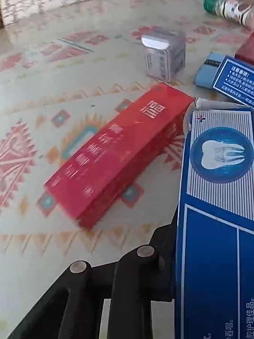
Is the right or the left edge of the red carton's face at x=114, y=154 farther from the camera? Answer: the left edge
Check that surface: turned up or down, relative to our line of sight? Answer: up
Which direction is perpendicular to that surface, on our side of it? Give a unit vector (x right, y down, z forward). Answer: x=-0.18, y=-0.50, z=-0.85
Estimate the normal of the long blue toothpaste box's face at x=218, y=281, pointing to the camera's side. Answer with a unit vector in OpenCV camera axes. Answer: x=-0.30, y=-0.52, z=-0.80
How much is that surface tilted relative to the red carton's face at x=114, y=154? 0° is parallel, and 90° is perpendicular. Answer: 7°
